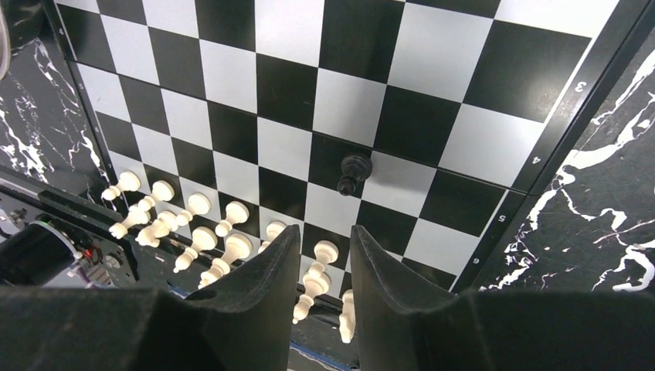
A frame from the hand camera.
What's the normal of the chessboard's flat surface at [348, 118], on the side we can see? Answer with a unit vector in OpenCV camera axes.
x=-0.36, y=0.55, z=-0.75
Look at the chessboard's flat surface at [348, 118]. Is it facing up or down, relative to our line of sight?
down
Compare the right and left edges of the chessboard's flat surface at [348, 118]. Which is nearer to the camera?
right
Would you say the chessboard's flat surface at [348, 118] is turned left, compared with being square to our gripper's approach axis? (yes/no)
yes
